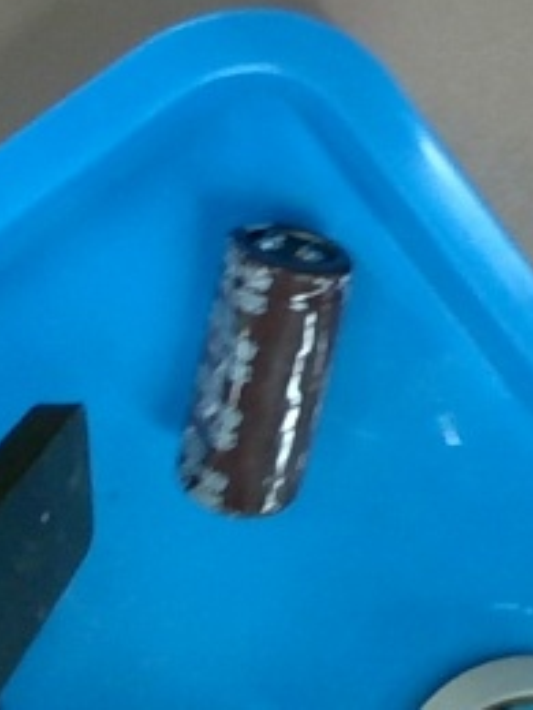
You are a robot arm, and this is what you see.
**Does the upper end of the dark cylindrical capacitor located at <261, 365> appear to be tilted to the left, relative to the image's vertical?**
no

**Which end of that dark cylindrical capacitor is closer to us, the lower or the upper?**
upper

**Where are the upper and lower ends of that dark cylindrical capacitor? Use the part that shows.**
<291, 227> and <228, 513>

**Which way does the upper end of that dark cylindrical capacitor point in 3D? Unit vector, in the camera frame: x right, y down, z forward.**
(0.18, -0.89, -0.41)

